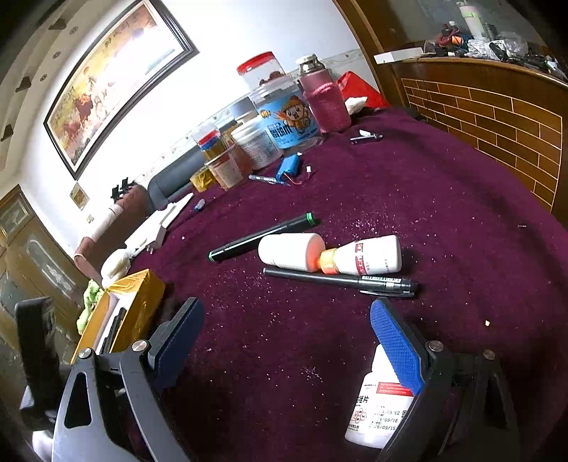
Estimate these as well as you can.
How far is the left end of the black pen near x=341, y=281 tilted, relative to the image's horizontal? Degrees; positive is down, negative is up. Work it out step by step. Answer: Ends: left x=262, y=269; right x=419, y=291
Result: -8
